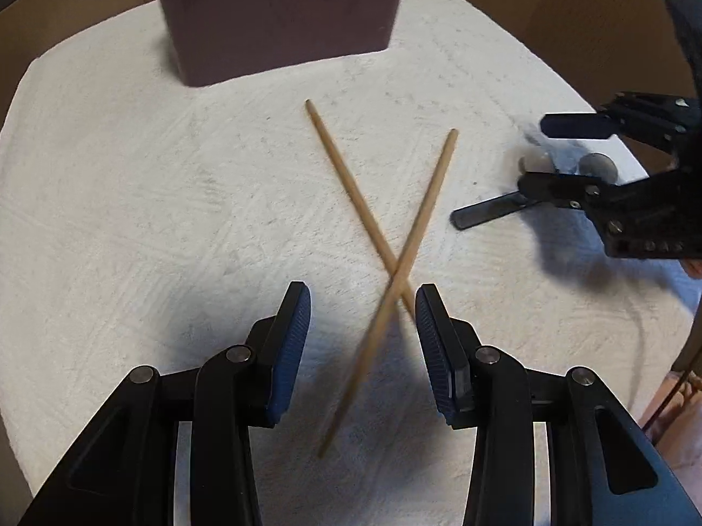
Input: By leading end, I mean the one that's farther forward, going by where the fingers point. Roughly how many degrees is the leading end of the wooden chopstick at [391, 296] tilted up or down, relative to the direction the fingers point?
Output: up by 41°
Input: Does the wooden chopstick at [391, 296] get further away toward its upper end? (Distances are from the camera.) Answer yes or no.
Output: yes
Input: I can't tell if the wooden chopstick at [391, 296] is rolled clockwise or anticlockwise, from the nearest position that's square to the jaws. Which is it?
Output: clockwise
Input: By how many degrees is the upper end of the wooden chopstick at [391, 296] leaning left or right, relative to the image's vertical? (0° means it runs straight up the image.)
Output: right by 23°
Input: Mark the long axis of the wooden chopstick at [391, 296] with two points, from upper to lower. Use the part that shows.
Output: [454, 129] and [317, 456]
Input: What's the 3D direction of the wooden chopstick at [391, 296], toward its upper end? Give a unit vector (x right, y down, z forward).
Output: x=0.41, y=-0.84, z=0.36
